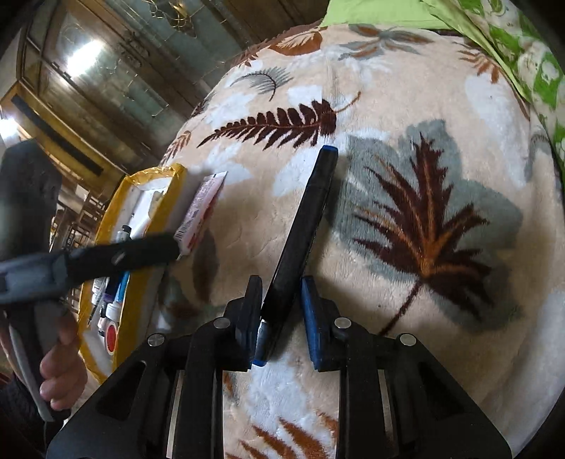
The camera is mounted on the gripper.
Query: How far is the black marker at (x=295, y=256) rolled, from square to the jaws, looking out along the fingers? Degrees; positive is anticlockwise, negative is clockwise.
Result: -22
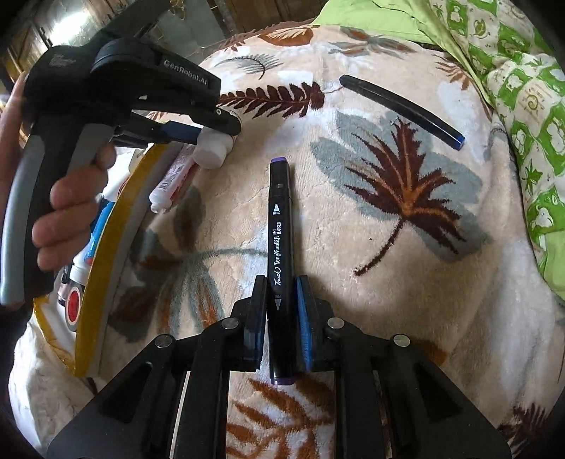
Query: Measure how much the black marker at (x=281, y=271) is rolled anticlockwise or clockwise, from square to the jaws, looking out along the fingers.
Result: anticlockwise by 2 deg
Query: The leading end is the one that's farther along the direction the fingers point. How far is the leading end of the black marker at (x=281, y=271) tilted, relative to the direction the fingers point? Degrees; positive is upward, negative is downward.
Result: 49
